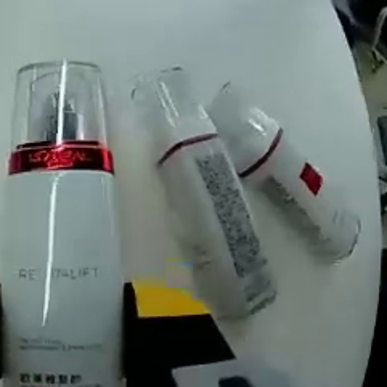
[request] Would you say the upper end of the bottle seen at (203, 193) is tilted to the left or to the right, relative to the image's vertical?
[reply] left
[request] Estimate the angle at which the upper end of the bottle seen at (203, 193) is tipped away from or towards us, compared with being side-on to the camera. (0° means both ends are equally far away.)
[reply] 7° away
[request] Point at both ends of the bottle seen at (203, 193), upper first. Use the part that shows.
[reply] (156, 70) and (238, 318)
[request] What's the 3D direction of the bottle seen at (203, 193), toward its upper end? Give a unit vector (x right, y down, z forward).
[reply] [-0.33, -0.94, 0.11]
